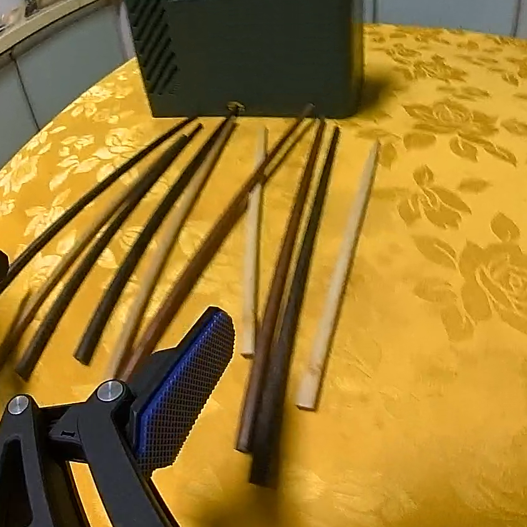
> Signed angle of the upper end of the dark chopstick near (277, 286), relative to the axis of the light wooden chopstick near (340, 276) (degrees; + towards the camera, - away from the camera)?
-2
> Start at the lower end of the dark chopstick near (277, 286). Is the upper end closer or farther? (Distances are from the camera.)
Farther
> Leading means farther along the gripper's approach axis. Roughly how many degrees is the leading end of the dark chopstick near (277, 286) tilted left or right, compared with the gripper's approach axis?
Right by 1°
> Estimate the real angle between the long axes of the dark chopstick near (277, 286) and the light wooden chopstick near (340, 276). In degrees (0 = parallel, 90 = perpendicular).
7°
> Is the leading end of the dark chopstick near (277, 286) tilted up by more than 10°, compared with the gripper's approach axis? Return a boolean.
True
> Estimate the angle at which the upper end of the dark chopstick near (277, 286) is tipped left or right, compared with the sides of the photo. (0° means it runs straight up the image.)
Right by 14°
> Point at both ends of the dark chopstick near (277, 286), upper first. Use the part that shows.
(324, 121) and (242, 452)
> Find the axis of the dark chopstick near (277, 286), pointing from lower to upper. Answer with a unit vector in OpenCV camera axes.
x=0.24, y=-0.76, z=0.61
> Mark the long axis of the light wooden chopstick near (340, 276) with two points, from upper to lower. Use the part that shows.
(378, 143) and (305, 409)
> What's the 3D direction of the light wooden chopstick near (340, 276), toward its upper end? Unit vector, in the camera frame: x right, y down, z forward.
x=0.35, y=-0.74, z=0.57
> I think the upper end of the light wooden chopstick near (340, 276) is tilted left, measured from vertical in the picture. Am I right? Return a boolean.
False
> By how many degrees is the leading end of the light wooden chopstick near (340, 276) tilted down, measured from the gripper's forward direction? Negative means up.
-25
